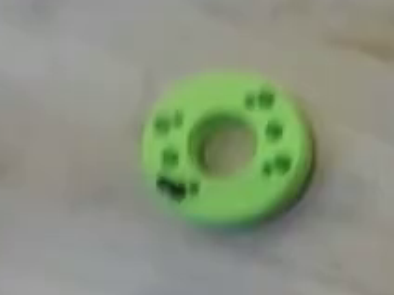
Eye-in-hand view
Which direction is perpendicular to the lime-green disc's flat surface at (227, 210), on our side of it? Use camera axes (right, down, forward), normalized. [-0.34, -0.33, -0.88]
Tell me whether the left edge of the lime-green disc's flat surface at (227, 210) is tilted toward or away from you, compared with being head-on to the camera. away
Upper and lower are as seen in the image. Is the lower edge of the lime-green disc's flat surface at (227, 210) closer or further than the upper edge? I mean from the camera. closer
